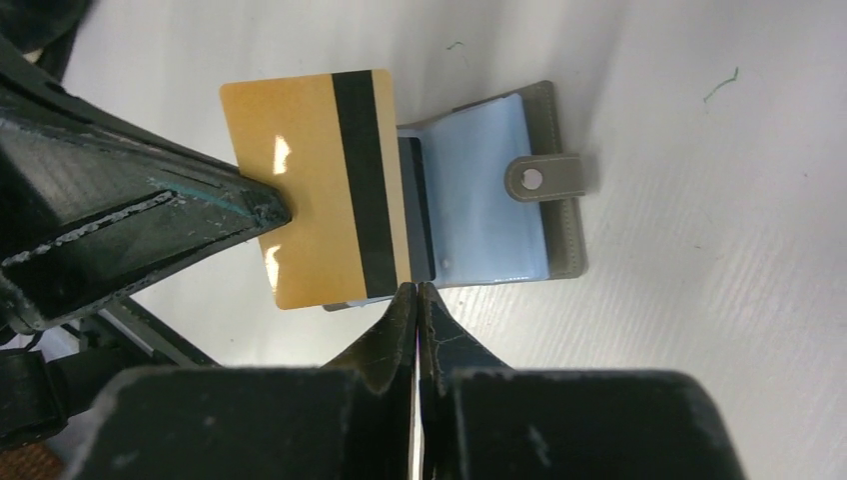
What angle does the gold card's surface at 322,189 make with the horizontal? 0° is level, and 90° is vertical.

41 deg

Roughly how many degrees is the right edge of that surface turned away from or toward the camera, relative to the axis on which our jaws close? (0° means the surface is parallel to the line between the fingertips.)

8 deg away

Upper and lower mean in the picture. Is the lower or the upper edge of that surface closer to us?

Upper

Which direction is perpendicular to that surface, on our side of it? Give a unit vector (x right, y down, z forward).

x=0.14, y=0.40, z=-0.91

